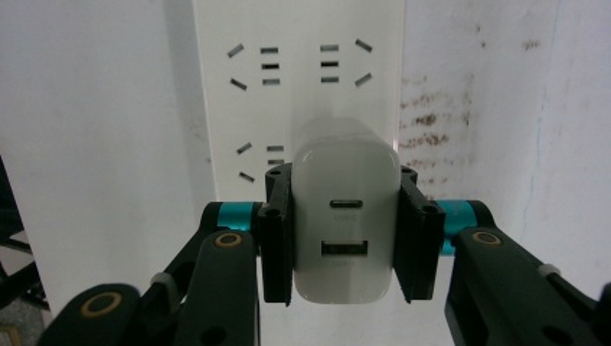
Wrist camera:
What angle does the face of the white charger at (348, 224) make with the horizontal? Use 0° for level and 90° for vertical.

1 degree

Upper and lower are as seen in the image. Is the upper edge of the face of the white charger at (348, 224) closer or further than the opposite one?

closer

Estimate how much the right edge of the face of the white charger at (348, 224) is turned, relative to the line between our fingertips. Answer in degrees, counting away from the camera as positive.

-1

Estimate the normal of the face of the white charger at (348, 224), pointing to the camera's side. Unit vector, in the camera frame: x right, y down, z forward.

x=-0.01, y=0.29, z=-0.96

